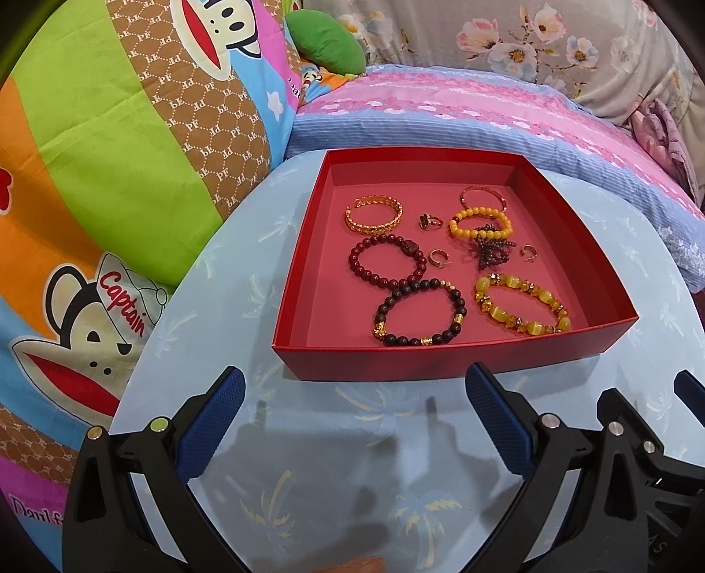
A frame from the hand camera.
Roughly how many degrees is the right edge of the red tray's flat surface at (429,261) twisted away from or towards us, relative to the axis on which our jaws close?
7° towards us.

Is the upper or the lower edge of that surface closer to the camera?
The lower edge.

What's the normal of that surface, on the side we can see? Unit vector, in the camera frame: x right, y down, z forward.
x=-0.10, y=-0.62, z=-0.77

